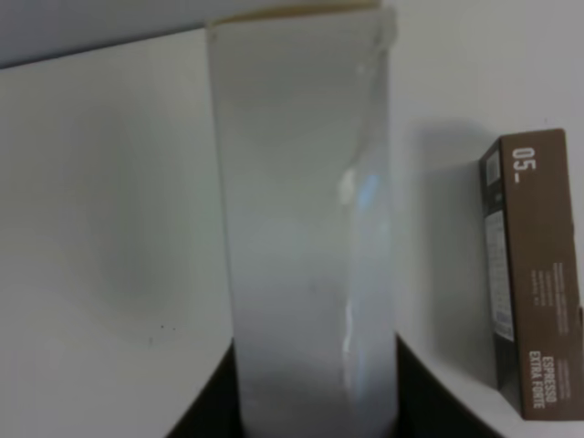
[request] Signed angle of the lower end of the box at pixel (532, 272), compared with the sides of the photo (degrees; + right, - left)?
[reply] 4
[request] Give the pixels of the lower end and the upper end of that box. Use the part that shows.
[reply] (544, 420) and (522, 133)
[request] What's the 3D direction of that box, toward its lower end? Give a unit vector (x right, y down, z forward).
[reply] x=0.05, y=1.00, z=-0.08
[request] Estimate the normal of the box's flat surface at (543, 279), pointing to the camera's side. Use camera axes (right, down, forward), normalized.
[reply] x=-0.21, y=-0.06, z=-0.98
